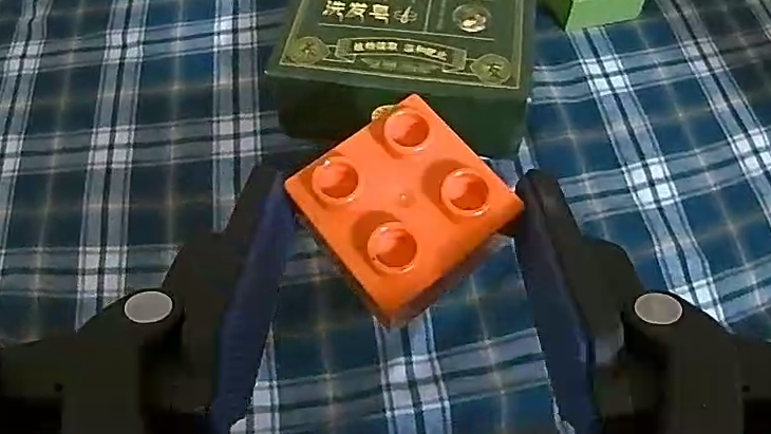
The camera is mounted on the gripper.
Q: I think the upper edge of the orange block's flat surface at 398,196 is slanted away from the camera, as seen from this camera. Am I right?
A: Yes
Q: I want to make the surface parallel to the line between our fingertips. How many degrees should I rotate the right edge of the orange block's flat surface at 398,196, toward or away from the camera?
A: Turn it away from the camera by 3°
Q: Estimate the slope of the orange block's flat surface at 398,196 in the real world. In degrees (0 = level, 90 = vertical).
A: 4°
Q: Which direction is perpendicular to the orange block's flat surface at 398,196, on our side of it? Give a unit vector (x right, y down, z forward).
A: x=-0.06, y=-0.37, z=-0.93
